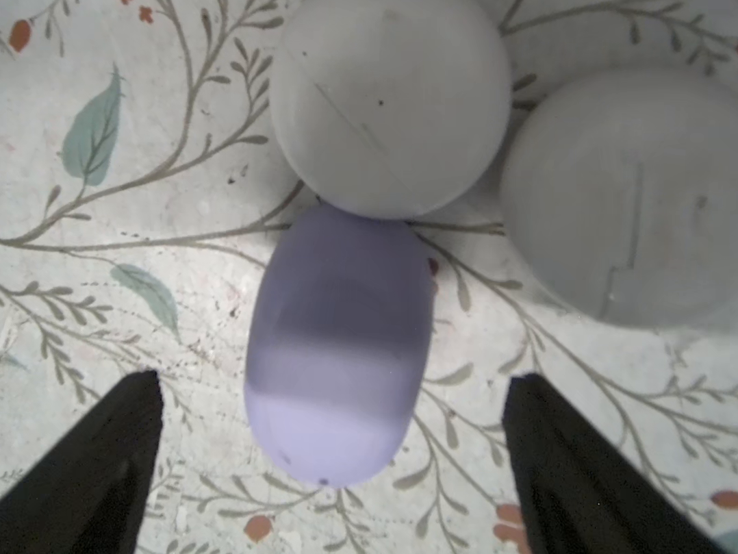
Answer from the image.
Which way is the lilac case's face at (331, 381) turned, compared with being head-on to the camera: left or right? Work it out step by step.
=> Normal (right, down, forward): [-0.09, 0.45, -0.89]
Result: left
